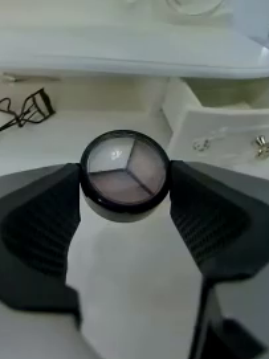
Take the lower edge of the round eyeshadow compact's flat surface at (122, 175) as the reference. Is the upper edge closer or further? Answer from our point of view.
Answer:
further
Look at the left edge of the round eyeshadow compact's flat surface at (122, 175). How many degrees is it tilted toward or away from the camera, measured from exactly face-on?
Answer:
6 degrees toward the camera
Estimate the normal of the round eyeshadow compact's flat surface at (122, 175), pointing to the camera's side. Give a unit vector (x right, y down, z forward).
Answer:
x=0.14, y=-0.35, z=-0.93
